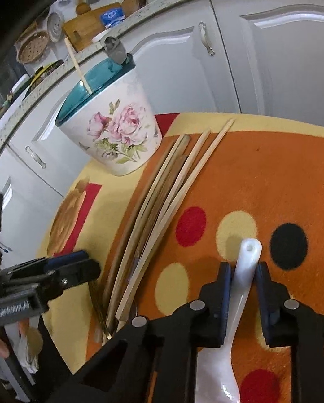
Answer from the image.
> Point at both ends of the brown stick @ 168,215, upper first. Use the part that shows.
233,119 and 118,319
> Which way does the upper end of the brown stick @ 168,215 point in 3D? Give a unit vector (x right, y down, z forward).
(0.51, -0.81, 0.29)
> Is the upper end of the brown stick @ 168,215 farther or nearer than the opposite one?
farther
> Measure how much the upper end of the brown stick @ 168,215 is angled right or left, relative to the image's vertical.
right by 30°
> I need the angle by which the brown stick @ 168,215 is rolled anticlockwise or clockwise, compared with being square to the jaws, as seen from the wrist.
clockwise by 28°
